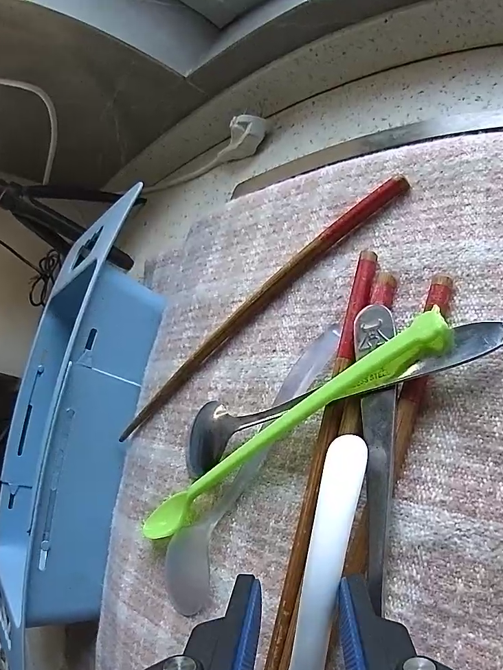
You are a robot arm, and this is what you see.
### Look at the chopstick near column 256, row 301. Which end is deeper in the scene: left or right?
Left.

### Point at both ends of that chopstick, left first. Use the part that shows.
column 122, row 443 and column 406, row 178

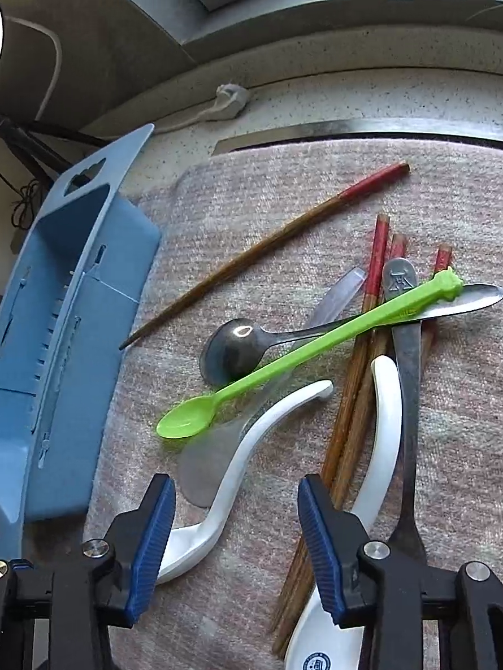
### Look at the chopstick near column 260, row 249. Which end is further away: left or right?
Left.

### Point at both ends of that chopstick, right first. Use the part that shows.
column 408, row 164 and column 120, row 350

